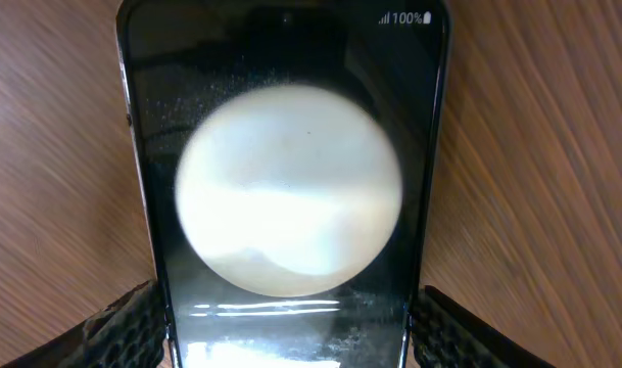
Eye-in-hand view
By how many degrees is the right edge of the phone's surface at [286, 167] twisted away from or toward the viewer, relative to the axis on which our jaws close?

2° away from the viewer

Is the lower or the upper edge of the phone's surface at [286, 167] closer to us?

The upper edge

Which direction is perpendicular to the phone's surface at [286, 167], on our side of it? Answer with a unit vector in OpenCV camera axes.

(0.08, 0.28, -0.96)

